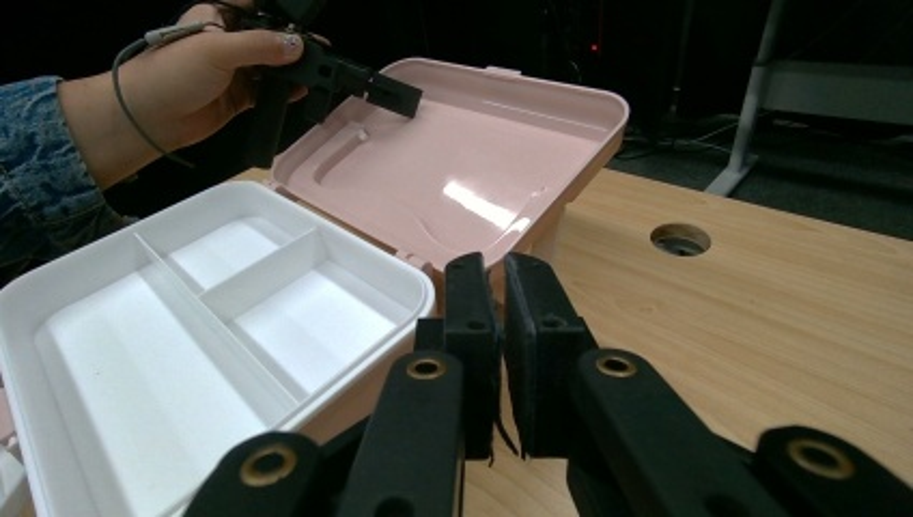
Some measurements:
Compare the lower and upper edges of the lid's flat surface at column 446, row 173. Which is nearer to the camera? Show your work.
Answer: Normal (right, down, forward): [-0.20, -0.61, -0.77]
Result: lower
